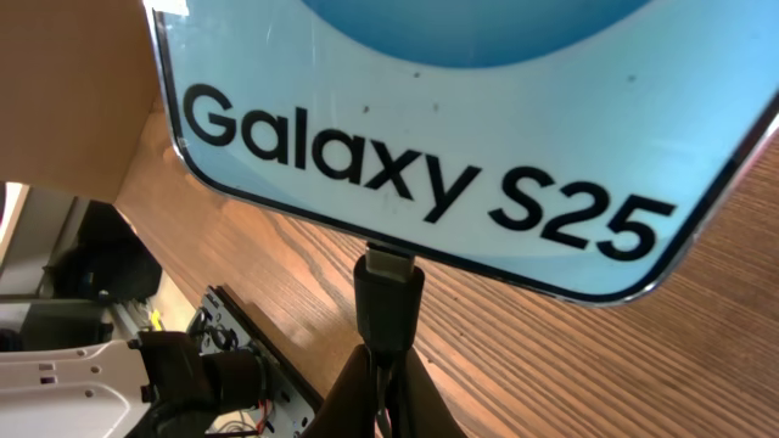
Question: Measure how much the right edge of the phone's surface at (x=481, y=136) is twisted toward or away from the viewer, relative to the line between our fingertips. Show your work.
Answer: Normal (right, down, forward): (-0.27, 0.47, -0.84)
Line between the fingertips: (1.00, 0.01, 0.00)
Result: toward the viewer by 16°

